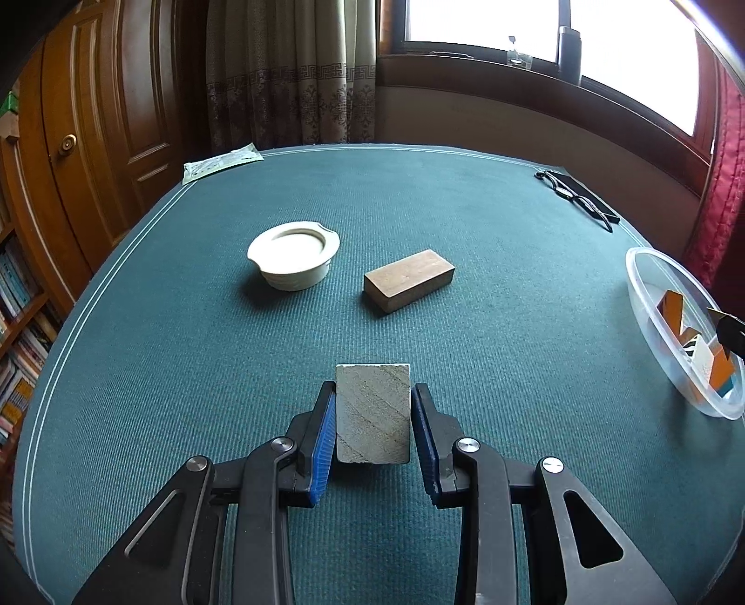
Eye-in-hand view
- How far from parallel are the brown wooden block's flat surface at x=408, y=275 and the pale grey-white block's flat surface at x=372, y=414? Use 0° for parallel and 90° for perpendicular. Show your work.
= Normal (right, down, forward): [0.03, -0.70, -0.72]
Other normal: [-0.07, -0.28, -0.96]
Result: 28°.
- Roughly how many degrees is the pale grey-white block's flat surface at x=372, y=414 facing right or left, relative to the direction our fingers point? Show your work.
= Normal (right, down, forward): [-0.07, -0.28, -0.96]
Fingers: [-0.01, -0.22, 0.98]
Result: Left by 5°.
